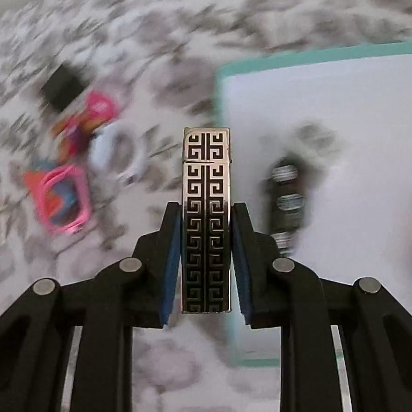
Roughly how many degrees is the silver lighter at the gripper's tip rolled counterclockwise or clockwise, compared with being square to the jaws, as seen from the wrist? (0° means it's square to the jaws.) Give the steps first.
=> Ends: upper [208, 128]; lower [204, 314]
Axis, lower to upper (right, down, forward): [0.02, -1.00, 0.08]
Fingers: [-0.01, -0.48, 0.88]
Result: 1 deg clockwise
